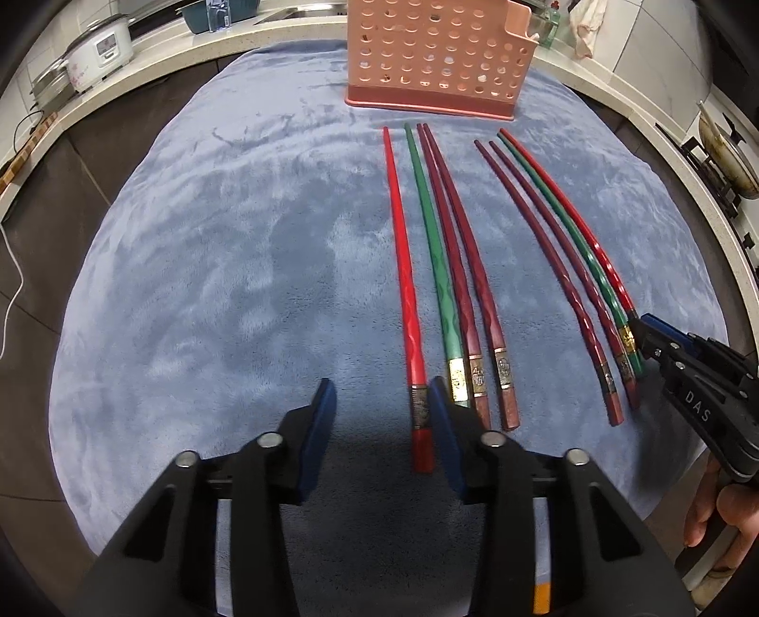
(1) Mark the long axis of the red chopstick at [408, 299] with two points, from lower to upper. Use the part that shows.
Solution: [424, 473] and [385, 127]
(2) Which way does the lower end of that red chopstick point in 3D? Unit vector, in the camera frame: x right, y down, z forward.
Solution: x=0.06, y=0.91, z=-0.42
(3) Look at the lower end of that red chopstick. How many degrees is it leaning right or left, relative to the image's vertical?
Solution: right by 6 degrees
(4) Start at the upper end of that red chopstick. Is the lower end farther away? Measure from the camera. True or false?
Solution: false
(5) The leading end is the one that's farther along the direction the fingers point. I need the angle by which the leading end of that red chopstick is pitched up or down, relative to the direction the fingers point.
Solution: up by 50 degrees
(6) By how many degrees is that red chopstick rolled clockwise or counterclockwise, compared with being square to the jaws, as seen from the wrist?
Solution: counterclockwise by 4 degrees
